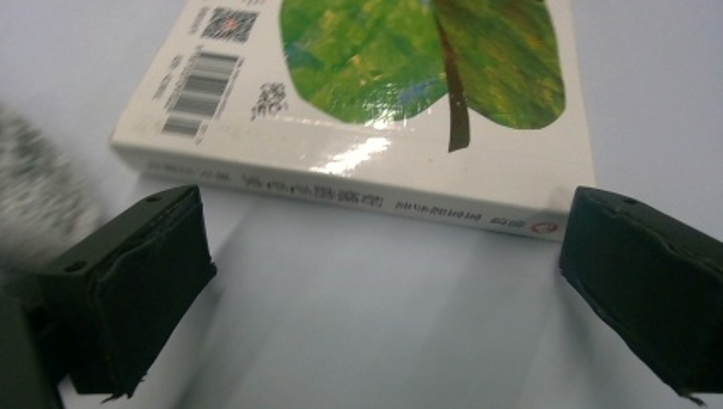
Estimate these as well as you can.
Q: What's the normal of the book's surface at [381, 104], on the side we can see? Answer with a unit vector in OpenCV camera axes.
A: [0.03, -0.38, -0.92]
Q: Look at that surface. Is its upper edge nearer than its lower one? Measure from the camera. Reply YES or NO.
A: NO
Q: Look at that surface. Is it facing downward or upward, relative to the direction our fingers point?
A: up
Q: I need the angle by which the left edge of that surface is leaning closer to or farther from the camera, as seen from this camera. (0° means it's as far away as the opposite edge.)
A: 6 deg closer
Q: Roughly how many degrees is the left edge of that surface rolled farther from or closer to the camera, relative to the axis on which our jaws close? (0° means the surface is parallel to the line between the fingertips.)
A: 2 deg closer
